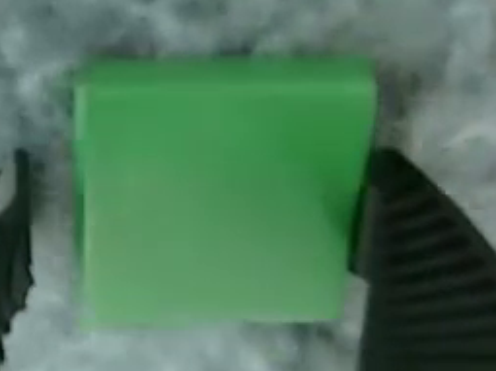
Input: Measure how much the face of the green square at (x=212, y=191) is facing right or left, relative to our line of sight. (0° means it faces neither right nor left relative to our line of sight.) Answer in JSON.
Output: {"direction": "right", "degrees": 8}
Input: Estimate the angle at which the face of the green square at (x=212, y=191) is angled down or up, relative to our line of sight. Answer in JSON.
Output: {"direction": "down", "degrees": 32}
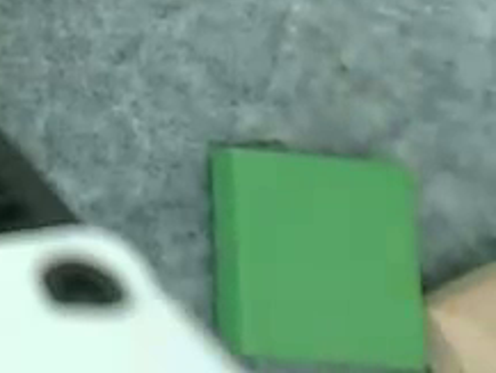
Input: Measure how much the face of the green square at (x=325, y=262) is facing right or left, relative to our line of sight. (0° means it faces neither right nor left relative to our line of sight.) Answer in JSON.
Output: {"direction": "right", "degrees": 32}
